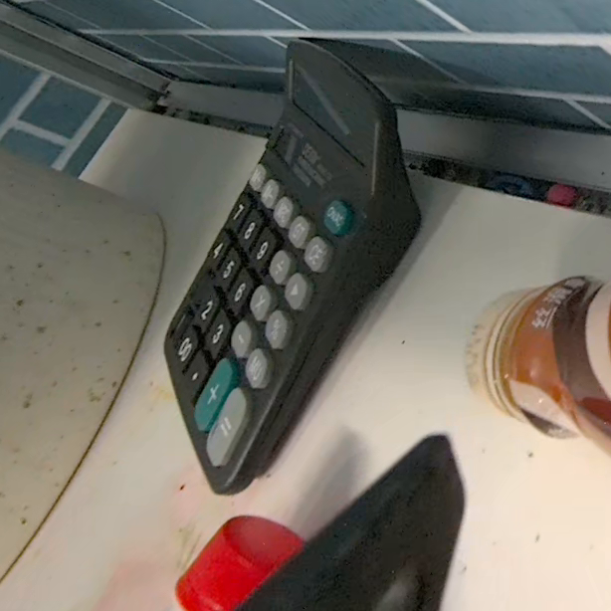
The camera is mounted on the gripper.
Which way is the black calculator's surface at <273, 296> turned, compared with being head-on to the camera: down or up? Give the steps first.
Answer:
Normal (right, down, forward): [-0.88, -0.20, -0.43]
Result: up
